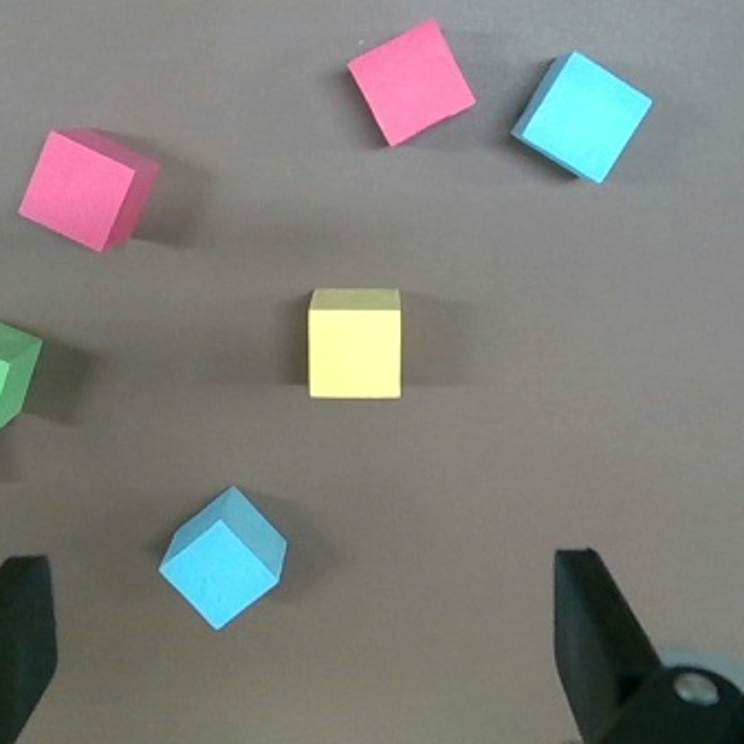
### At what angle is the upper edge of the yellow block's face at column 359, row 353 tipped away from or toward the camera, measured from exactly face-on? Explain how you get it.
Normal (right, down, forward): (-0.04, 0.29, -0.96)
Result: 16° toward the camera

